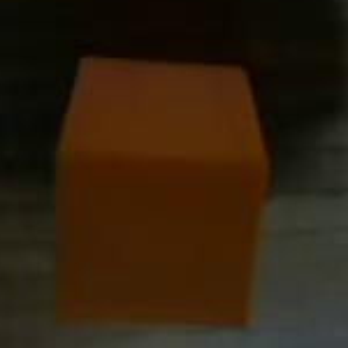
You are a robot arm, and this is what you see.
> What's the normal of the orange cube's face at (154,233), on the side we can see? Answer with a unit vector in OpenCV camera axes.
(-0.02, 0.49, -0.87)
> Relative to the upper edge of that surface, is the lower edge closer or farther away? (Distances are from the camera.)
Farther away
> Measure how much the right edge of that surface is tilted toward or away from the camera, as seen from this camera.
3 degrees toward the camera
